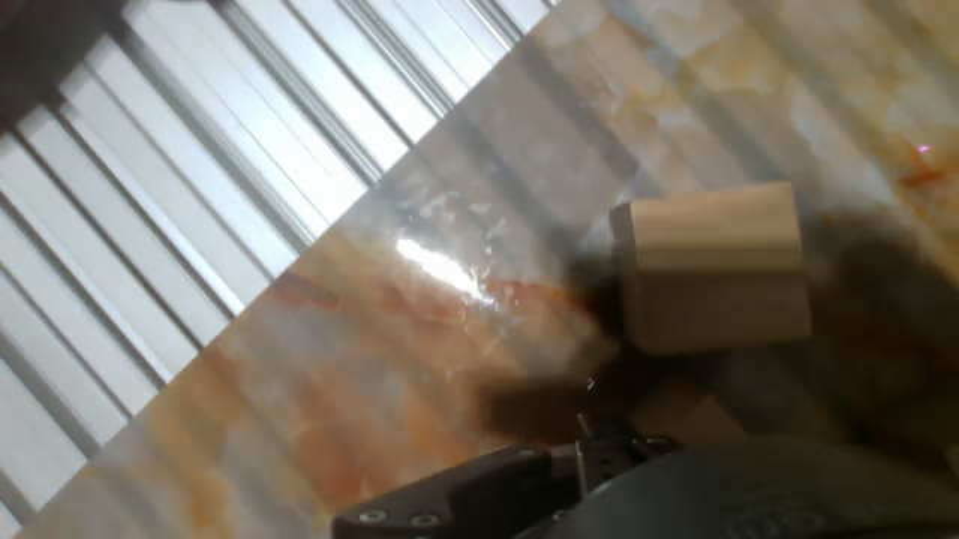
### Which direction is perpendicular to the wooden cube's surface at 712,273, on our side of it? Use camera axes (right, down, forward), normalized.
[-0.01, -0.01, -1.00]

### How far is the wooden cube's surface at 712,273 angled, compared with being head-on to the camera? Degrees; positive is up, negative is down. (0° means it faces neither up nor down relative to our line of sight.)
0

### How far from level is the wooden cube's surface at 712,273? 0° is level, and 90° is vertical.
2 degrees.

